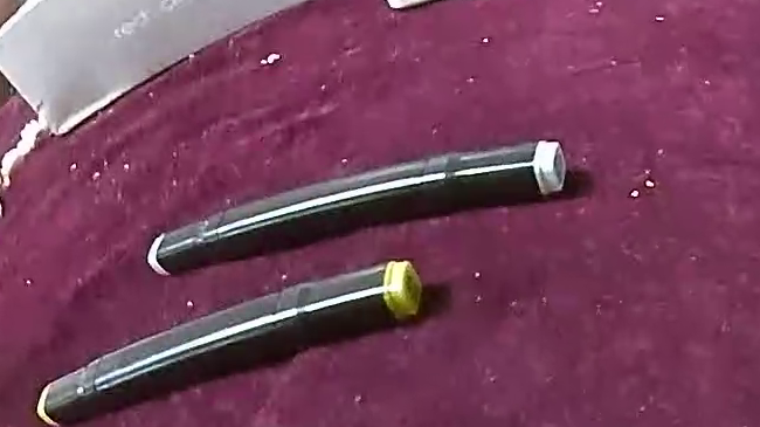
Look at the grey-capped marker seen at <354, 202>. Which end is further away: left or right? Left.
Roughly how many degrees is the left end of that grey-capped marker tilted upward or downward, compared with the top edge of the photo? 13° down.
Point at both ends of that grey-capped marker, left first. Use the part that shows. <147, 265> and <568, 167>
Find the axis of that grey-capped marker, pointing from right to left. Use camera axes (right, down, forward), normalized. (-0.87, 0.14, 0.47)
